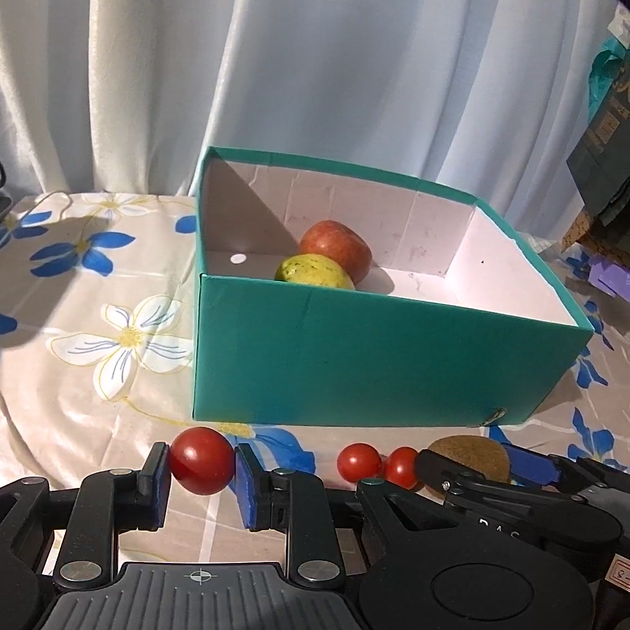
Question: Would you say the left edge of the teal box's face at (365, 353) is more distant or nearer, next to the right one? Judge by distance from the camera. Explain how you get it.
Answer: Normal (right, down, forward): [0.16, 0.66, -0.74]
Result: Nearer

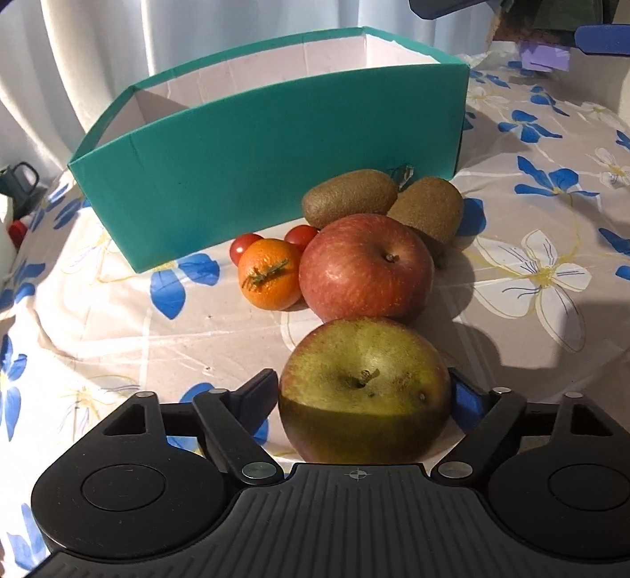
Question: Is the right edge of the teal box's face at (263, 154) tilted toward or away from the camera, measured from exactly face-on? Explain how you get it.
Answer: Normal (right, down, forward): [0.28, 0.75, -0.60]
Result: Away

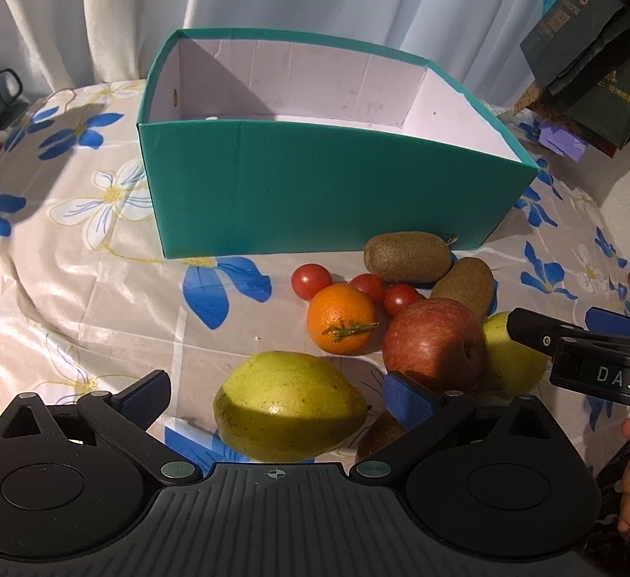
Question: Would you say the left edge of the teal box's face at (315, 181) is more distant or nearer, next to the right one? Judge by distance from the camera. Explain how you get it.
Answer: Normal (right, down, forward): [0.18, 0.86, -0.48]
Result: Nearer

